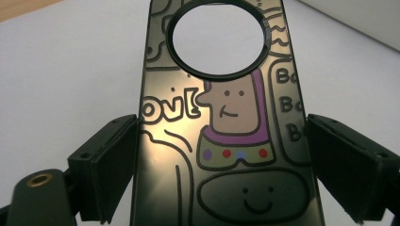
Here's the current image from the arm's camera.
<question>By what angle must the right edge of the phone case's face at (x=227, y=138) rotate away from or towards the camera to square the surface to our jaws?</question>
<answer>turn it away from the camera by 1 deg</answer>
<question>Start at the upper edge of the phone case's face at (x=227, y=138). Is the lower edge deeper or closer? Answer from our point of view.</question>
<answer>closer</answer>
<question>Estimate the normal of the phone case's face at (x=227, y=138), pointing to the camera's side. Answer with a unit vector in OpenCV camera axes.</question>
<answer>(-0.01, -0.33, -0.94)</answer>
